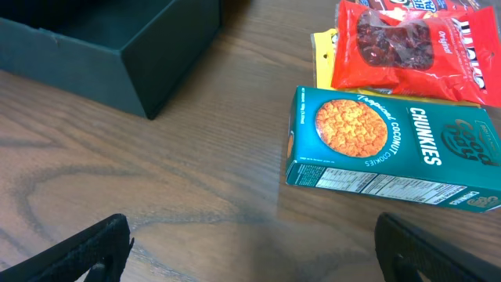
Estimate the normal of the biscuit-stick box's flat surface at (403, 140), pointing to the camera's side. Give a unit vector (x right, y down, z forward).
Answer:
(0.05, -0.52, -0.85)
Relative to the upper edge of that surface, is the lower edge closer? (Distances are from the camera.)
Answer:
yes
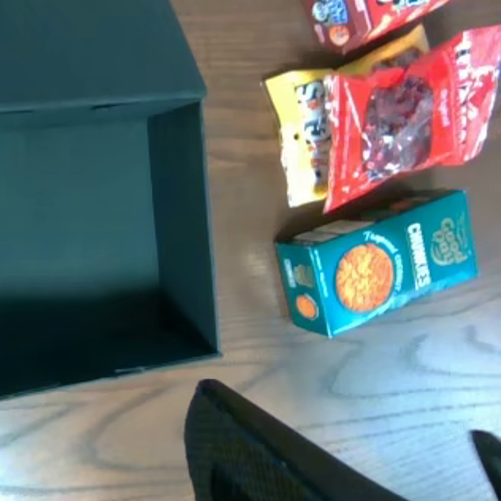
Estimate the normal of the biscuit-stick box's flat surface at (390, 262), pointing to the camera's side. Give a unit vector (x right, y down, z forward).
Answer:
(0.61, 0.12, -0.78)
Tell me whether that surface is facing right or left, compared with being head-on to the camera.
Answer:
right
